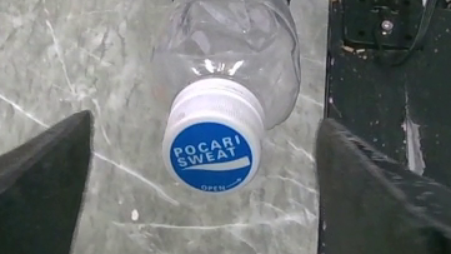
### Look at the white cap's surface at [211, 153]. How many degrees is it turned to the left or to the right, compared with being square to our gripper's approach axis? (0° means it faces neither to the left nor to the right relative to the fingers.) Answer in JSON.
{"direction": "left", "degrees": 6}

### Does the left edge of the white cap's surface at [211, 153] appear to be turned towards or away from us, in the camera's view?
Away

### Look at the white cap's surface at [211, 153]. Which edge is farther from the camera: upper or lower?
Lower

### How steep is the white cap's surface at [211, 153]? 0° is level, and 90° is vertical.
59 deg

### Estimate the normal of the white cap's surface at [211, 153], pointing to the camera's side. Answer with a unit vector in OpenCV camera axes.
(-0.11, 0.54, -0.83)

